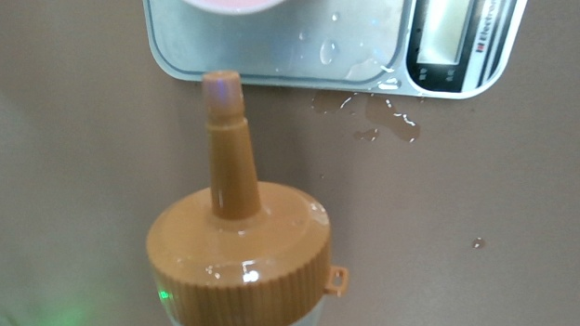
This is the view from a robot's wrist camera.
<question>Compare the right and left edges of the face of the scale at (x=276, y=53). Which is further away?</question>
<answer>Left.</answer>
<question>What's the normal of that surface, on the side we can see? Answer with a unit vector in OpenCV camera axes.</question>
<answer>(-0.21, 0.37, -0.91)</answer>
